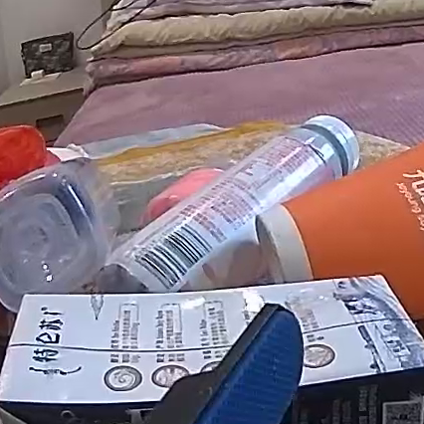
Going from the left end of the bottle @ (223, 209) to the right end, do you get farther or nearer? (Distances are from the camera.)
farther
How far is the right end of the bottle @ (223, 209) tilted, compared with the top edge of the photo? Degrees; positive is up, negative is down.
35
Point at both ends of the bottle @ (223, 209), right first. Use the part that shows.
(349, 125) and (102, 298)
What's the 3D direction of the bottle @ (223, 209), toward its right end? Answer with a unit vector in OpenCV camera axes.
x=0.64, y=-0.42, z=0.65
